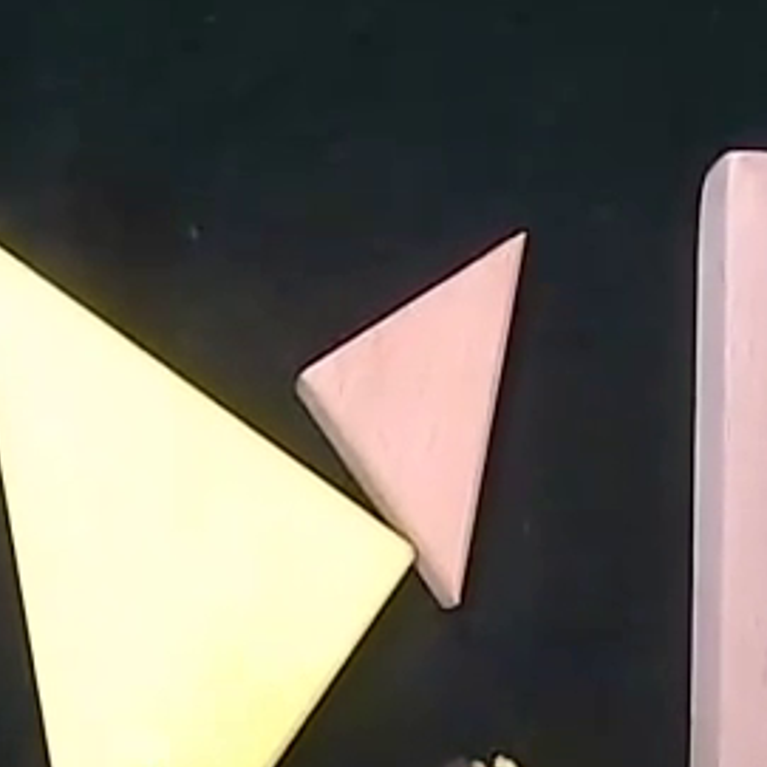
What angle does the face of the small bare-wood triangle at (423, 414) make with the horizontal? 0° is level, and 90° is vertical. 1°
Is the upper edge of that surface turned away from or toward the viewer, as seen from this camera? away
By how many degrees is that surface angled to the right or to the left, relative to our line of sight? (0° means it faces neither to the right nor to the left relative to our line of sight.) 15° right
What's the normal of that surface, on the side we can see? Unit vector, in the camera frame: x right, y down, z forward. (0.21, -0.29, -0.93)
